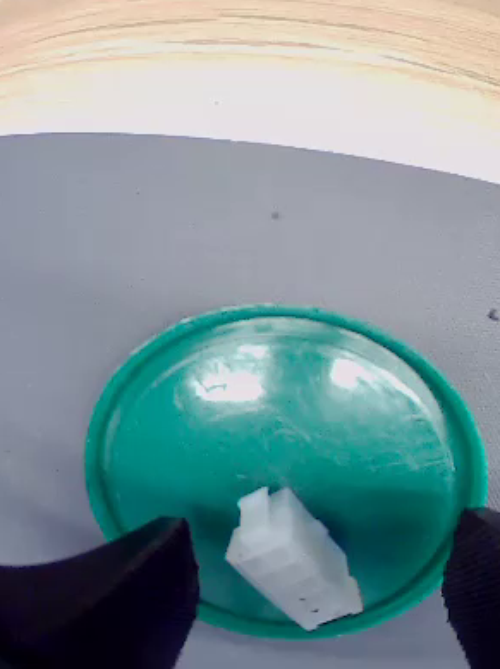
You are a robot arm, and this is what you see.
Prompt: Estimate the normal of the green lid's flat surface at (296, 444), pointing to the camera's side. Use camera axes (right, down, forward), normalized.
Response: [-0.15, 0.07, -0.99]

